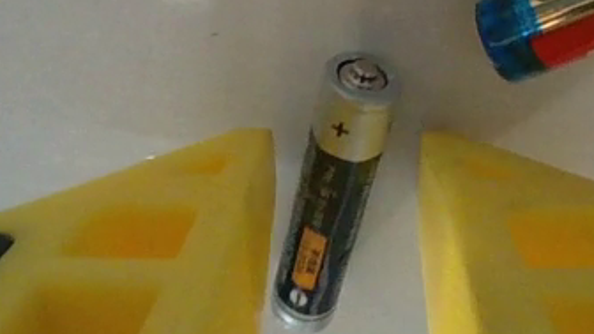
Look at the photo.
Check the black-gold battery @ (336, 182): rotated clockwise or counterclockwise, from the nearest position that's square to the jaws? Clockwise.
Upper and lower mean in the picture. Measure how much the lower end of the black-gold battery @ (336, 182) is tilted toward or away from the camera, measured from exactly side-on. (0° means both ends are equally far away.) 42 deg away.
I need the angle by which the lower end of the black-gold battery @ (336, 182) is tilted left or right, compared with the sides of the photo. 15 deg left.
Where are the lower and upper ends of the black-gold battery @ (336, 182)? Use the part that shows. (296, 326) and (370, 54)
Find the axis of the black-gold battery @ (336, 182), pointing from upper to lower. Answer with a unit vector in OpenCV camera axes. x=-0.18, y=0.74, z=0.65
